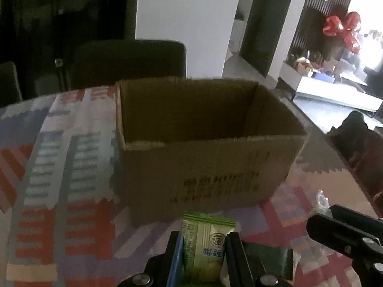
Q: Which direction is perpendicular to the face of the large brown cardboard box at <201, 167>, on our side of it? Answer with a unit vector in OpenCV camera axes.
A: (0.25, 0.67, -0.70)
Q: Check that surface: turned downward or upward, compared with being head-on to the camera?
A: down
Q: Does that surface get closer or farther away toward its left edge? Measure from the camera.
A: closer
